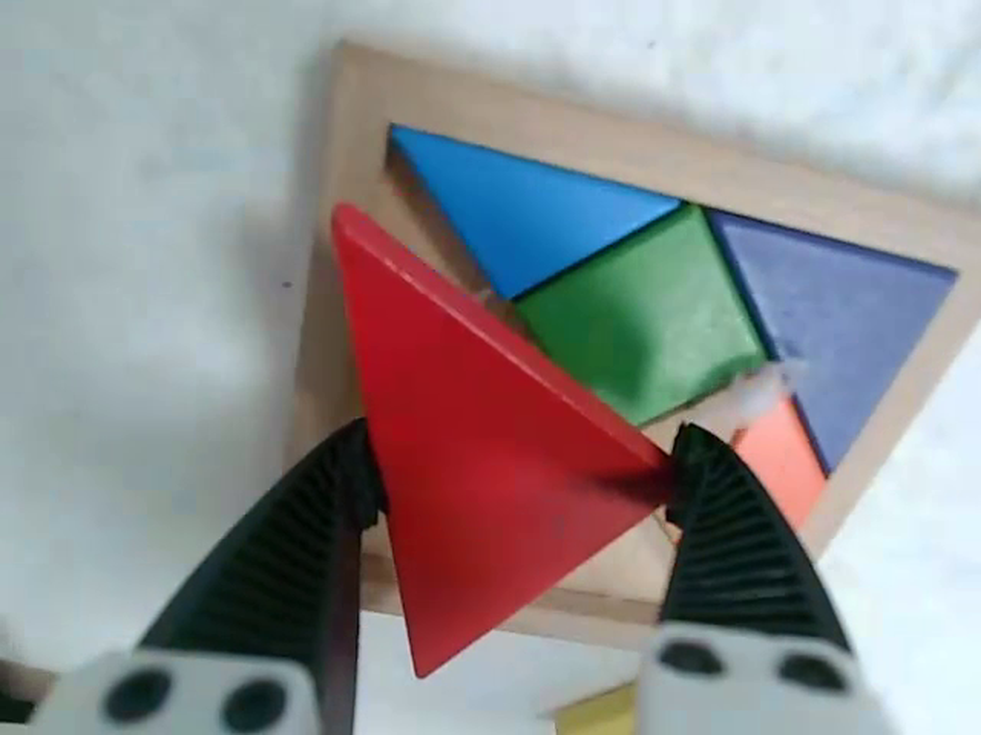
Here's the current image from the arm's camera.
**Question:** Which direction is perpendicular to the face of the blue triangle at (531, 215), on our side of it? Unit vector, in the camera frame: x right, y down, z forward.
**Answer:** [0.02, 0.45, -0.89]

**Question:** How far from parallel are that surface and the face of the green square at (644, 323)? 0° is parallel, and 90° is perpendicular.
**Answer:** 2 deg

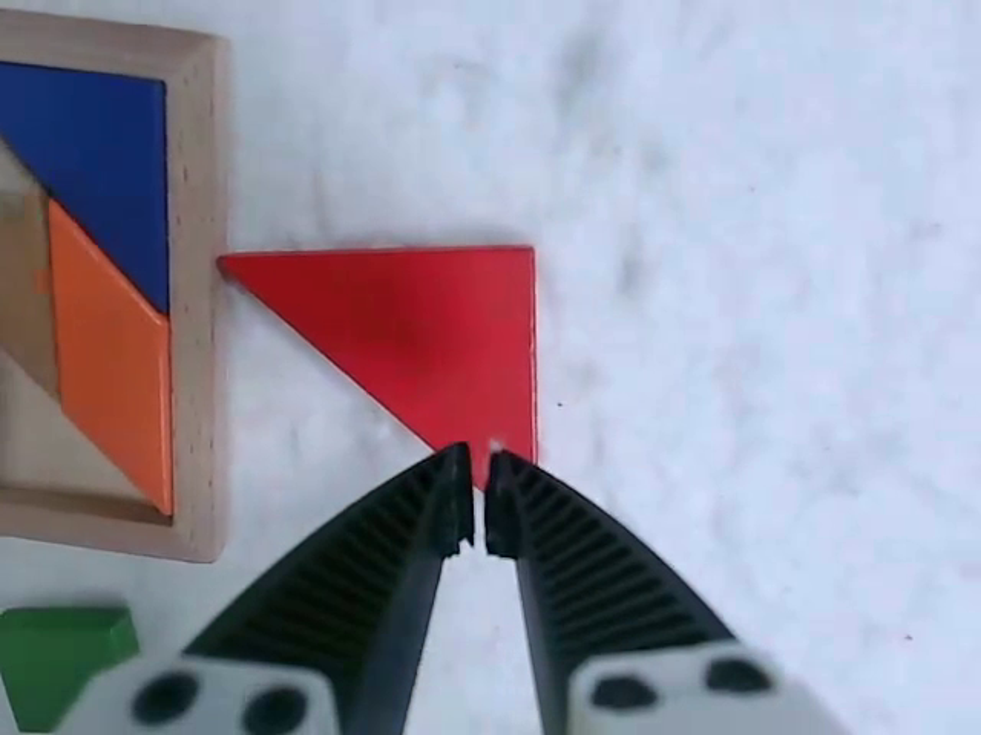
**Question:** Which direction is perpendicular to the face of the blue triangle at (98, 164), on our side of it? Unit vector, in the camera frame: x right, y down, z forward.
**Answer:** [-0.02, 0.27, -0.96]

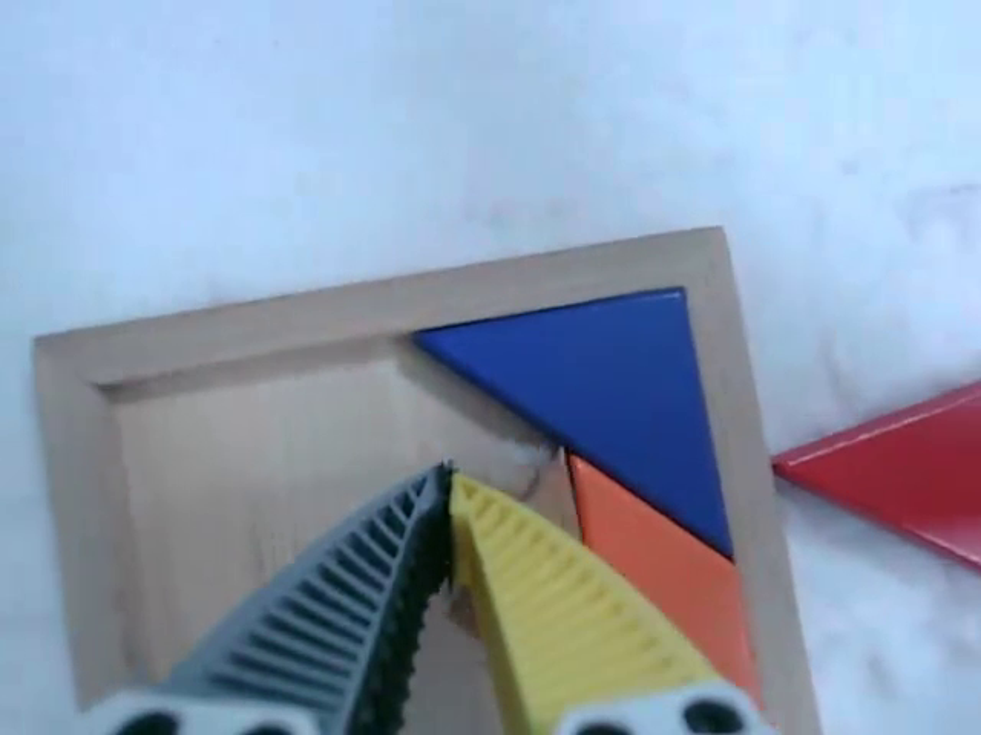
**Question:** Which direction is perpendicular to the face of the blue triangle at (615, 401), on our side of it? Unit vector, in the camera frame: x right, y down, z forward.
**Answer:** [0.03, -0.06, -1.00]

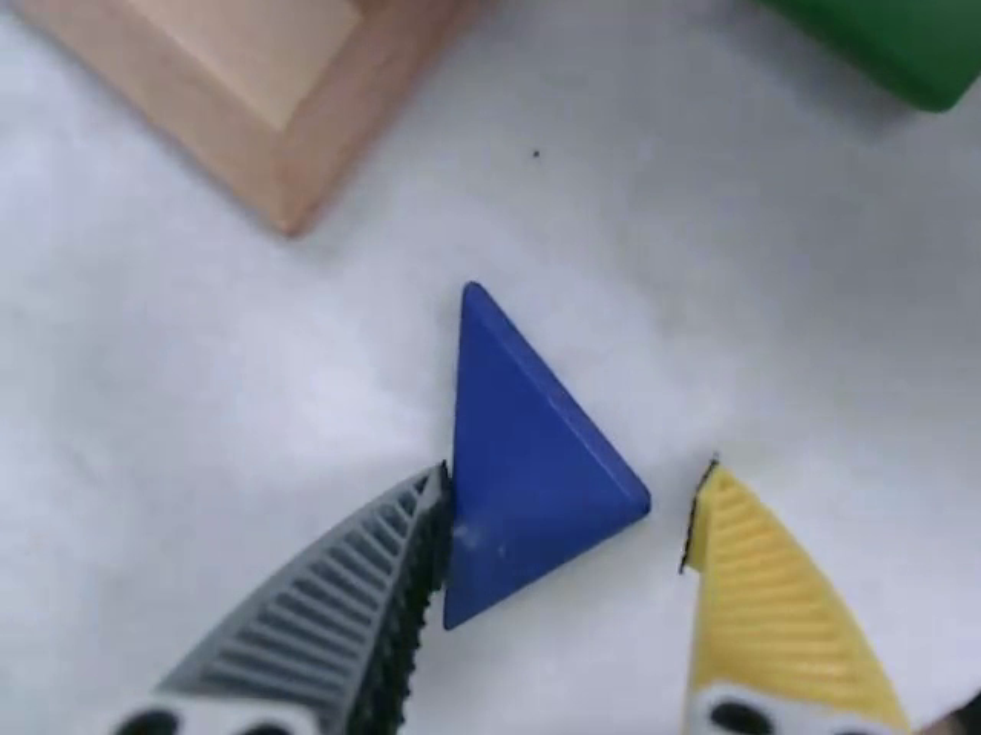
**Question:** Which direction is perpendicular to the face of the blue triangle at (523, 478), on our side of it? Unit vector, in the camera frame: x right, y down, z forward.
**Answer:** [-0.22, 0.22, -0.95]

